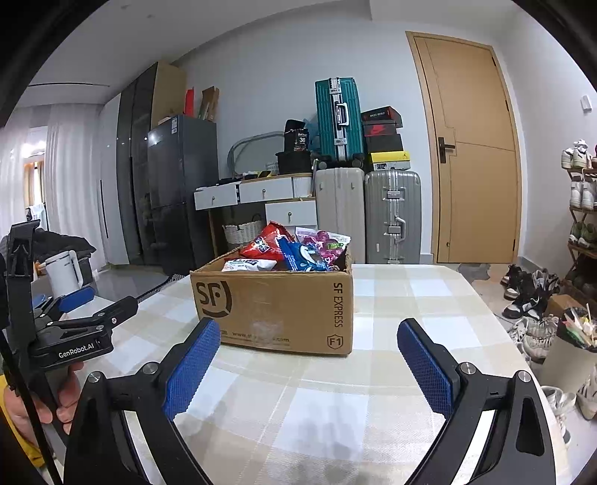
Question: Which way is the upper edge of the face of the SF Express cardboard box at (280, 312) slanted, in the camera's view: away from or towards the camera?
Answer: Towards the camera.

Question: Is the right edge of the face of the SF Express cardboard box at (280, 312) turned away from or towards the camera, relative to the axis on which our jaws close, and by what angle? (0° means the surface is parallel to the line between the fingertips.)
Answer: Towards the camera by 12 degrees.

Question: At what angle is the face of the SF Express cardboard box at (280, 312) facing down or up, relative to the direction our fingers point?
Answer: Down by 2 degrees.

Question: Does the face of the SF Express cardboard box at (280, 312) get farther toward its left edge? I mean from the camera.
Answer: Yes.

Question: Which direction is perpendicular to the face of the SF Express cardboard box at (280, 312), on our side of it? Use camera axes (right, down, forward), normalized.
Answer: x=-0.24, y=0.22, z=-0.94

